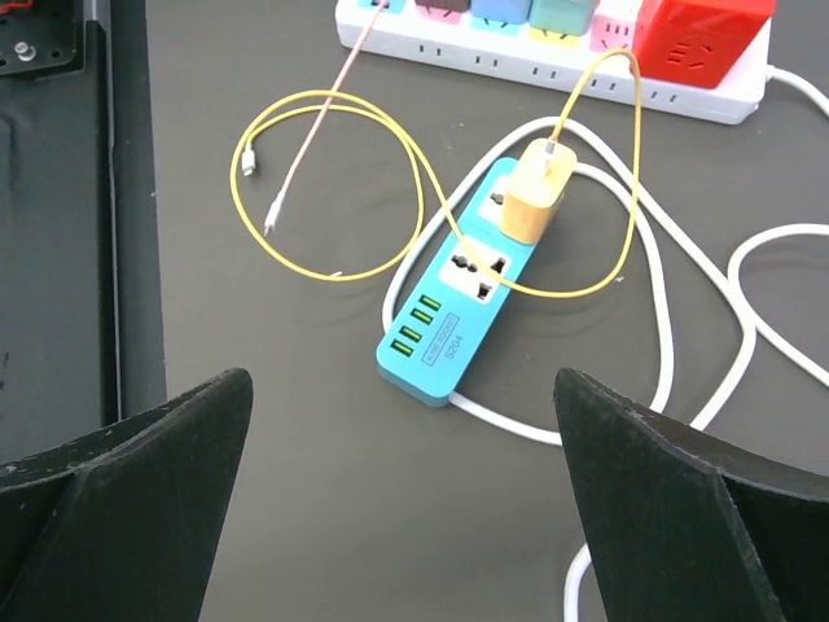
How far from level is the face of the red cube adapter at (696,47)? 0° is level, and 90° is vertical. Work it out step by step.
Normal (right, down, forward): x=-0.25, y=0.93, z=-0.28
Up: x=-0.03, y=-0.28, z=-0.96
Result: 89°
